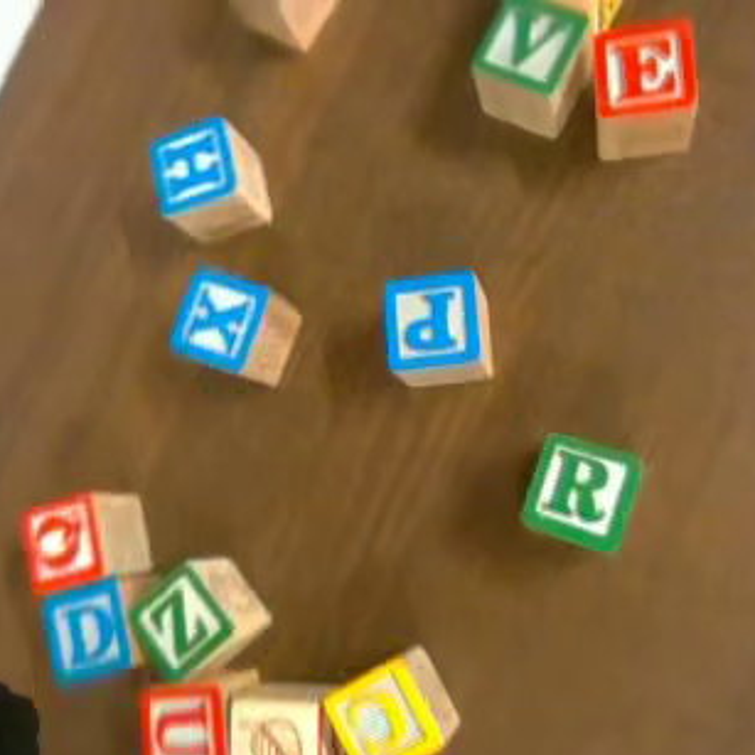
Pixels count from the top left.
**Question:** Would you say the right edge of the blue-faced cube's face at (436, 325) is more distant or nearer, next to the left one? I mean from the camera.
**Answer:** nearer

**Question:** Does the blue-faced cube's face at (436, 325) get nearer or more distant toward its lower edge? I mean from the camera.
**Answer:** nearer

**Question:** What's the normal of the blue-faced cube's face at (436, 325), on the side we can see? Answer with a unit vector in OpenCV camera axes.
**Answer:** [-0.28, -0.17, -0.94]

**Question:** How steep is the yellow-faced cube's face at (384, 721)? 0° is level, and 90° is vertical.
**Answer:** 3 degrees

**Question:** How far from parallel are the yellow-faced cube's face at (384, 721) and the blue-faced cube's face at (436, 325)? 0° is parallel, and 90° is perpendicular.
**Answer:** 3 degrees

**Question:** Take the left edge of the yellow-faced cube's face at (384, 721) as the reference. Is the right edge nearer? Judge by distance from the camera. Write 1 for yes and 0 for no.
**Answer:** 1

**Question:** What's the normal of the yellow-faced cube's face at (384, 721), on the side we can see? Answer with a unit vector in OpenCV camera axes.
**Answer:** [-0.23, -0.18, -0.96]

